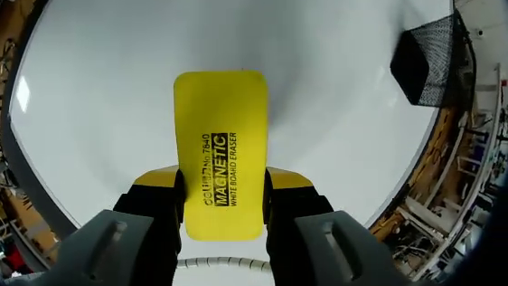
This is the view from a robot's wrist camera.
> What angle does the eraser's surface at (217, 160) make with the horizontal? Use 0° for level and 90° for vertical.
4 degrees
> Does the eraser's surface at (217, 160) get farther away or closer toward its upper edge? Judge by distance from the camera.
closer
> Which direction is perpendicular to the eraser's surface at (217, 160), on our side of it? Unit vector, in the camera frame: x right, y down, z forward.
(0.15, 0.23, -0.96)
